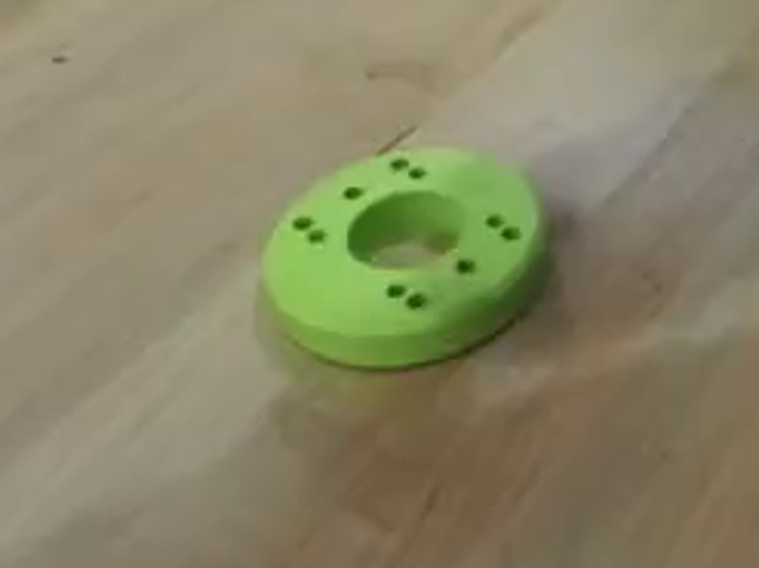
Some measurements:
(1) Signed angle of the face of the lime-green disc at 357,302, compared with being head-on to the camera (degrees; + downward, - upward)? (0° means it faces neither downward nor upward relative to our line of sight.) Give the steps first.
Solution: Normal (right, down, forward): [-0.21, -0.69, -0.70]
Result: -44
